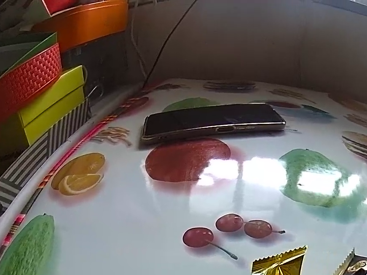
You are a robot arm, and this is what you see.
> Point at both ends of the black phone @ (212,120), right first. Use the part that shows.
(285,116) and (139,132)
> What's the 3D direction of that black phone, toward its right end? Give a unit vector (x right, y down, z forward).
(0.99, -0.13, 0.03)
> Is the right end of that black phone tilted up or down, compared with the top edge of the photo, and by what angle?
Up by 6 degrees
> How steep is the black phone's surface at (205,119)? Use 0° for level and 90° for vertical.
1 degree
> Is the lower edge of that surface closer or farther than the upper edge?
Closer
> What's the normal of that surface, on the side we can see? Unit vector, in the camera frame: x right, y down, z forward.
(-0.10, -0.88, -0.47)
